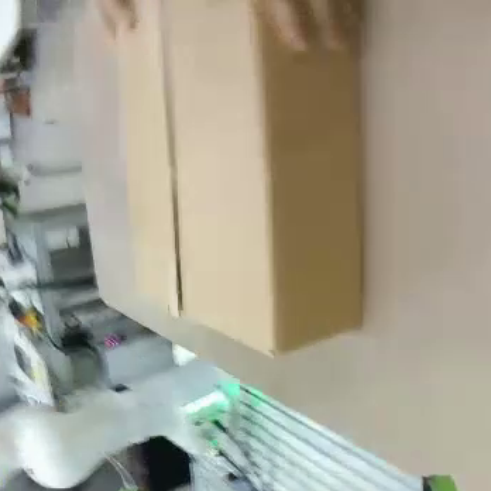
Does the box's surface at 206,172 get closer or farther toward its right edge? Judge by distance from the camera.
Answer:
Closer
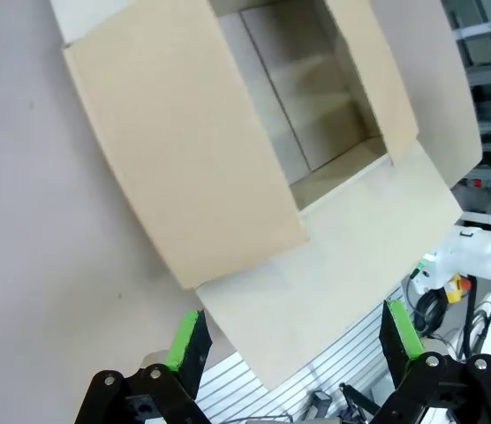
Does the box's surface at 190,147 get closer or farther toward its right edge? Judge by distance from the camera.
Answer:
Closer
